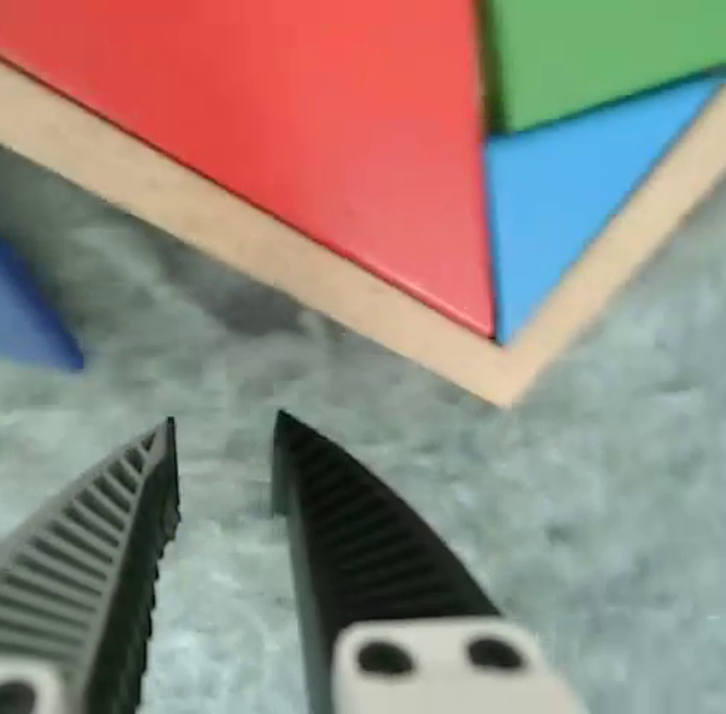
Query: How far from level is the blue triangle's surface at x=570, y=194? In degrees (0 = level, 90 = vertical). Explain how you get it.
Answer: Normal (right, down, forward): [0.23, 0.49, -0.84]
Up: [0.19, 0.48, -0.86]
Result: 3 degrees.
